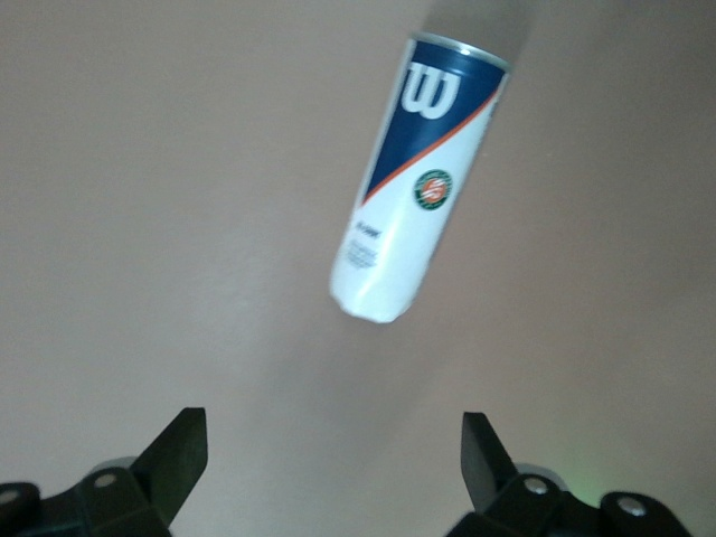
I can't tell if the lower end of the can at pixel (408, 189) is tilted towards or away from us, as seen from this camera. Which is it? Away
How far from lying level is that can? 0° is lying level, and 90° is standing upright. 1°
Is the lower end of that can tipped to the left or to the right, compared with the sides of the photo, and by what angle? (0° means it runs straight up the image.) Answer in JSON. {"direction": "left", "degrees": 21}
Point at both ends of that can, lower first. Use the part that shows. (360, 318) and (463, 42)
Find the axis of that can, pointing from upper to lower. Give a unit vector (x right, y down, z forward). [-0.31, 0.87, 0.39]
